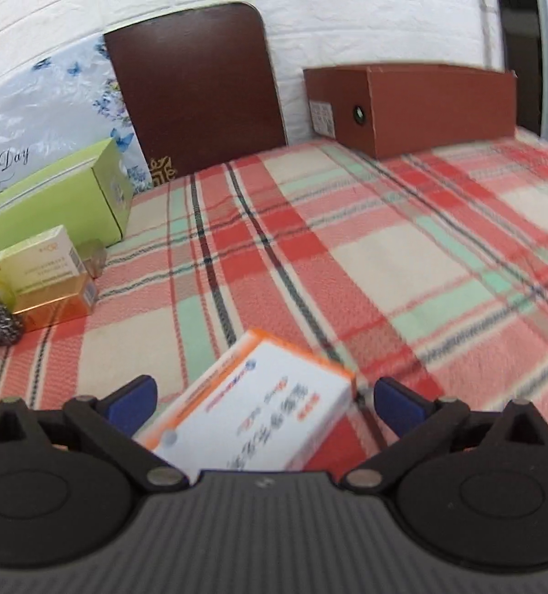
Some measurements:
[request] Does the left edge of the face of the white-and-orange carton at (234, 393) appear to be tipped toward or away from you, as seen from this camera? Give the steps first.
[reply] Normal (right, down, forward): x=-0.21, y=-0.73, z=-0.65
Result: away
